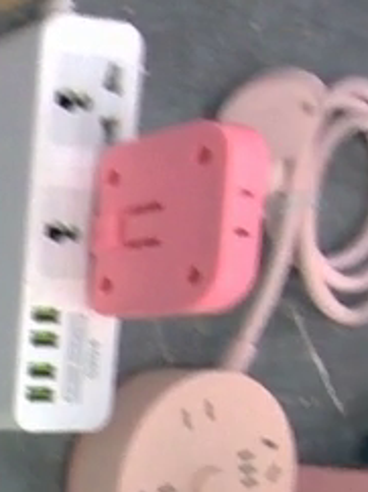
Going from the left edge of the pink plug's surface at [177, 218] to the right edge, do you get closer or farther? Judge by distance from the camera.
closer

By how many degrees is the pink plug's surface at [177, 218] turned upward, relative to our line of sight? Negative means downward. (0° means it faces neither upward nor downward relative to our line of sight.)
6

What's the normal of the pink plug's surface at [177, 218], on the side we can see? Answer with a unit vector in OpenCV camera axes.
x=-0.66, y=-0.07, z=-0.75

